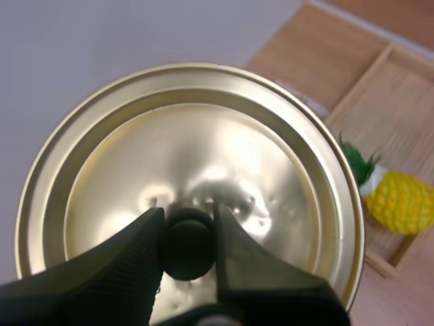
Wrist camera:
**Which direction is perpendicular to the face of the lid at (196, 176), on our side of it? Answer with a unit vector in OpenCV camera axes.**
x=-0.02, y=-0.05, z=-1.00

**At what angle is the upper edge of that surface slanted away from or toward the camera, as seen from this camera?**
0 degrees

